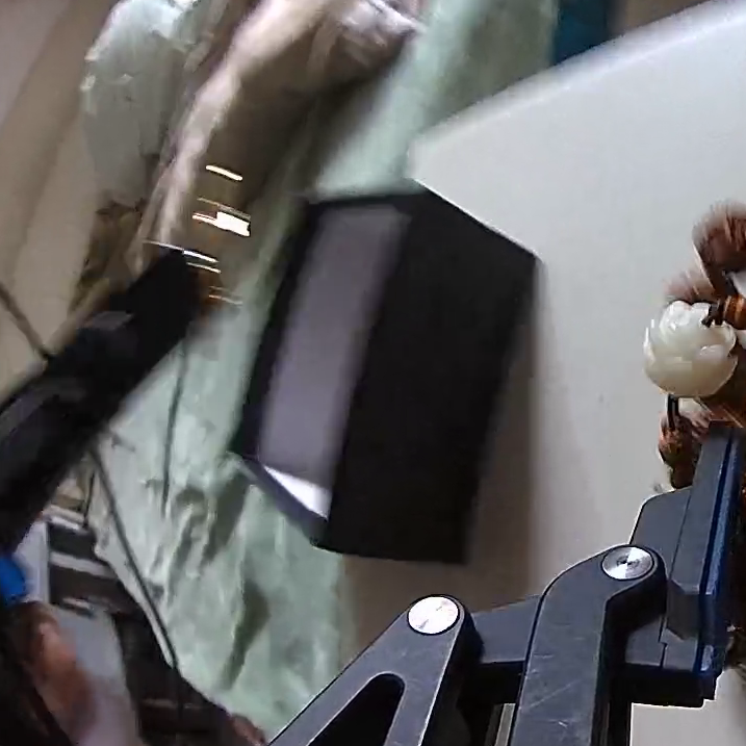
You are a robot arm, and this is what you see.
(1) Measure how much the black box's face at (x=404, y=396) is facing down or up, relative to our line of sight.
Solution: 12 deg down
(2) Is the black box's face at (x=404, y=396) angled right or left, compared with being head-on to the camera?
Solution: right
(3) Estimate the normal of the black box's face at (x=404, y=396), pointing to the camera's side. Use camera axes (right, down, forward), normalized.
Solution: (0.47, 0.16, -0.87)
